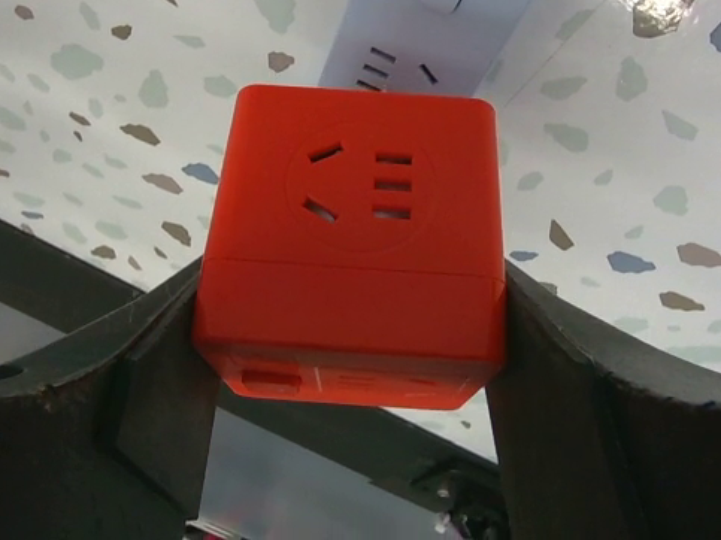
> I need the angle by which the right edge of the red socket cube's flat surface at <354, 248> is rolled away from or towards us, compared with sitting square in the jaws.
2° away from us
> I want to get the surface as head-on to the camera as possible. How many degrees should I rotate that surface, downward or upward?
Turn it 20° downward
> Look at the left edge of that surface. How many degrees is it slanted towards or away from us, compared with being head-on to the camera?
2° towards us
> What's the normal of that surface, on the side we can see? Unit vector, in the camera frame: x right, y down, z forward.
[0.04, -0.30, -0.95]
